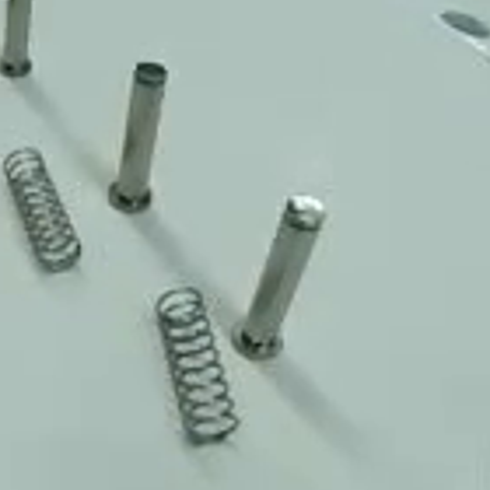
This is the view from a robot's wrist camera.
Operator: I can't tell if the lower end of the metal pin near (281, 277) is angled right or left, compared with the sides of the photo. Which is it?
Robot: Left.
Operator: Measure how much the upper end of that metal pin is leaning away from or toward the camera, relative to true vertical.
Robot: 0°.
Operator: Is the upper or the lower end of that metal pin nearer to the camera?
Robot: Upper.
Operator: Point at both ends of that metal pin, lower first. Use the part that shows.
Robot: (251, 356) and (310, 198)
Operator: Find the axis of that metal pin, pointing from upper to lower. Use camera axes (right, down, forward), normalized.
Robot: x=-0.22, y=0.72, z=0.65
